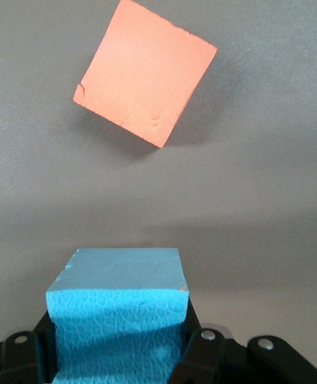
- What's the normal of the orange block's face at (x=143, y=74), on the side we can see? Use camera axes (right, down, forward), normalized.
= x=-0.03, y=0.17, z=-0.98
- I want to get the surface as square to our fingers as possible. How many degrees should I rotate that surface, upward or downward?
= turn it 4° up
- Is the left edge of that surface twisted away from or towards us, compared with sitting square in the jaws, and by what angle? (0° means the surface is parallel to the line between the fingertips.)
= 5° away
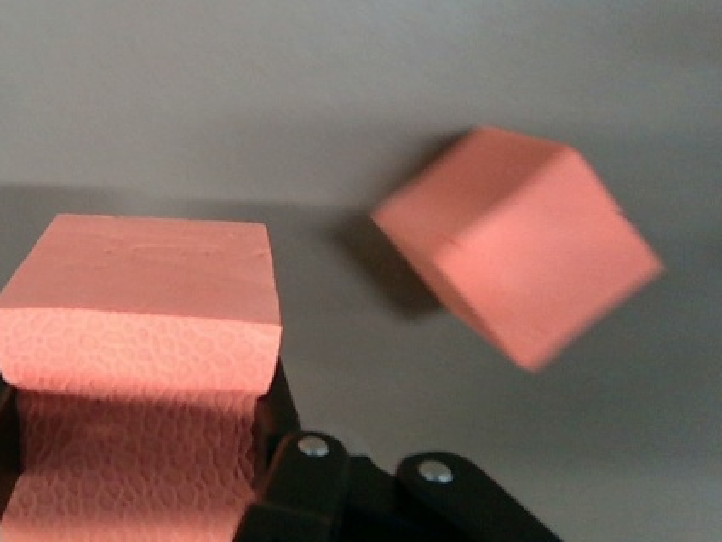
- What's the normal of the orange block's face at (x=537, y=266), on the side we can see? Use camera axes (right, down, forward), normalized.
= x=0.31, y=0.34, z=-0.89
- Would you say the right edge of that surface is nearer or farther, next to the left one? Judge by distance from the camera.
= farther
